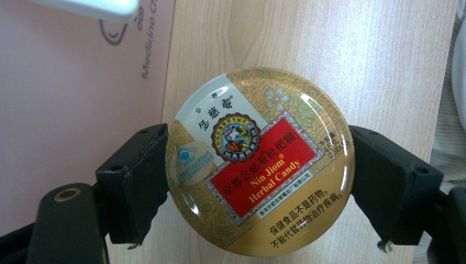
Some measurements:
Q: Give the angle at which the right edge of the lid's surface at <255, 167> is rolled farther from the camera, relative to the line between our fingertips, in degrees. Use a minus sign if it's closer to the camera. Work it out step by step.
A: Normal (right, down, forward): [-0.09, 0.08, -0.99]
Line between the fingertips: [1.00, 0.00, 0.00]
Result: -5
